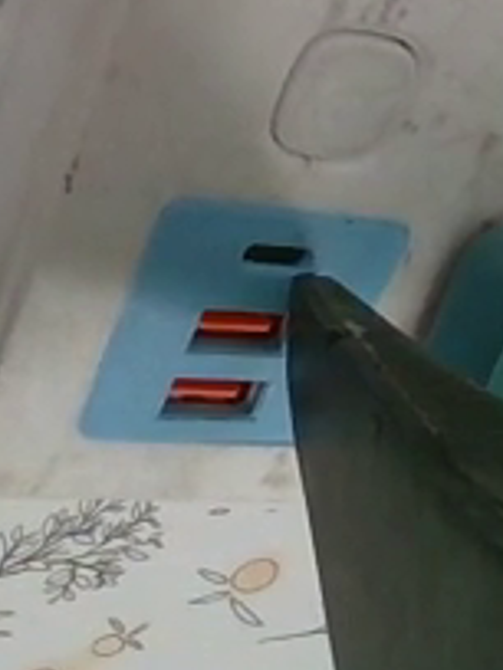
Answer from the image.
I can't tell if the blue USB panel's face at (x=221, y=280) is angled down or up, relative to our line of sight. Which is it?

Down.

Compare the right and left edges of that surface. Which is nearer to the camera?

Left.

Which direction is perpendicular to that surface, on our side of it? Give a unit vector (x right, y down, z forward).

x=0.36, y=0.61, z=-0.70

